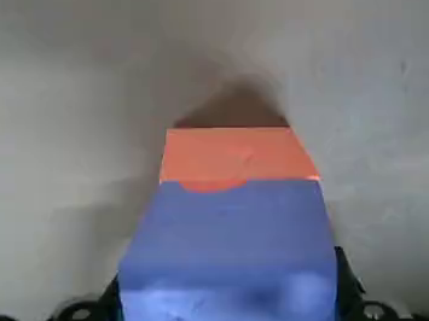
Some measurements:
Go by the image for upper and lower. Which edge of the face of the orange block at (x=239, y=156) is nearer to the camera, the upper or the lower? the lower edge
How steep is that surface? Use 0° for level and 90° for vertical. 87 deg
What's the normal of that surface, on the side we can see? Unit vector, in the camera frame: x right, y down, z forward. (0.00, -0.94, -0.34)
